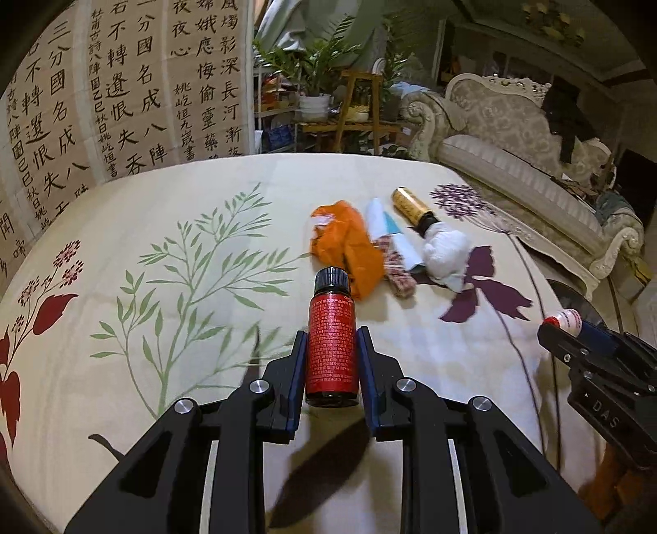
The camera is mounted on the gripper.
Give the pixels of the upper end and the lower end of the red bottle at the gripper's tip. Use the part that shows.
(334, 266) and (331, 407)

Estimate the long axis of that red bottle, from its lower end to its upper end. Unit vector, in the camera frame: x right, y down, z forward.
x=0.03, y=-0.75, z=0.66

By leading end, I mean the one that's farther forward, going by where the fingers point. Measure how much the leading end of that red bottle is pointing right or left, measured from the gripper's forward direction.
Right by 2 deg.

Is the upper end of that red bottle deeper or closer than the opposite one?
Deeper.

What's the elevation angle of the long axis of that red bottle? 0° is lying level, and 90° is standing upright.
3 deg.

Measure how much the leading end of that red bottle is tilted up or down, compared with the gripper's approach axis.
Up by 35 deg.

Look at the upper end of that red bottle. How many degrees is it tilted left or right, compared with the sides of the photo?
Right by 1 deg.

